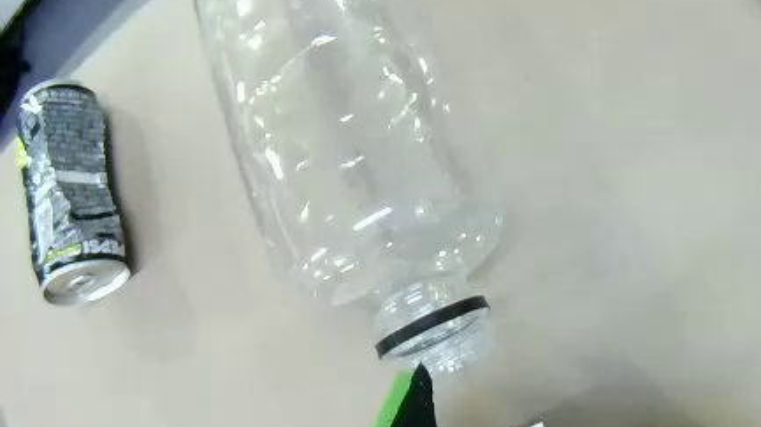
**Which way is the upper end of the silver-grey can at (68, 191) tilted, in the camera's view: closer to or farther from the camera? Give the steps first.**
Ends: upper (62, 79); lower (84, 303)
Axis, lower to upper (right, down, forward): x=-0.30, y=-0.90, z=0.33
Result: farther

